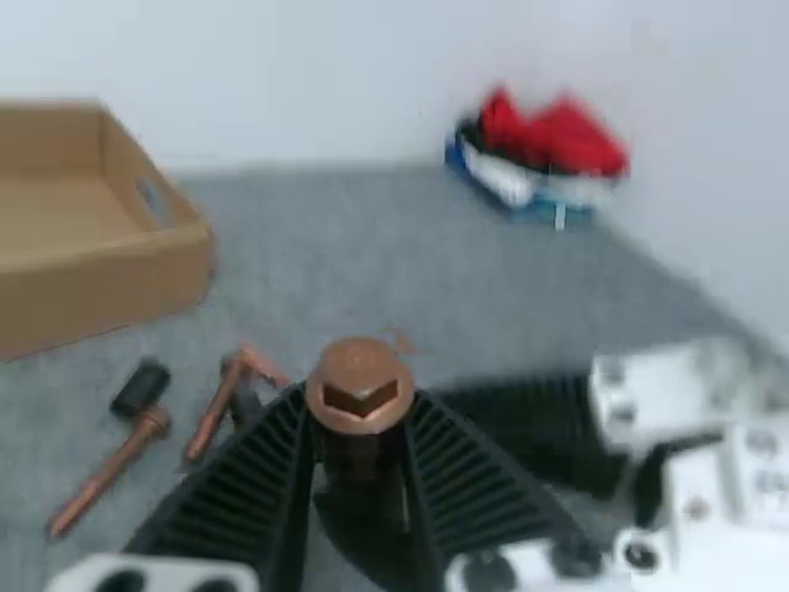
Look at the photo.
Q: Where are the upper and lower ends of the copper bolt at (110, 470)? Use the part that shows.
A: (164, 411) and (50, 537)
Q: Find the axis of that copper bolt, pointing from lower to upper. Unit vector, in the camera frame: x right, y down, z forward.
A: [0.35, -0.56, 0.75]
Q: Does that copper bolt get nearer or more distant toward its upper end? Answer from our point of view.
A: more distant
